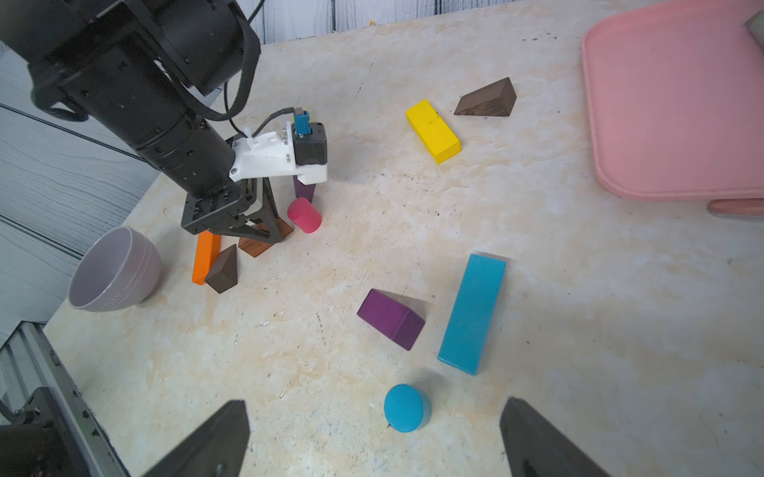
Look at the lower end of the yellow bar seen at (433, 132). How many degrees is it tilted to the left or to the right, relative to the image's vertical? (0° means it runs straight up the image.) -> Right by 34°.
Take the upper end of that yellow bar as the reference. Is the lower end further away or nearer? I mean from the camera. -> Nearer.
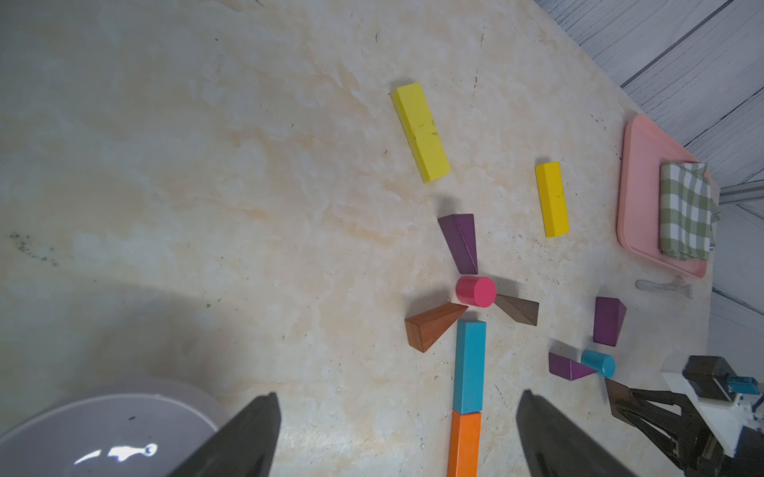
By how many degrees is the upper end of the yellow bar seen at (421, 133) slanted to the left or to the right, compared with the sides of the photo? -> Left by 19°.
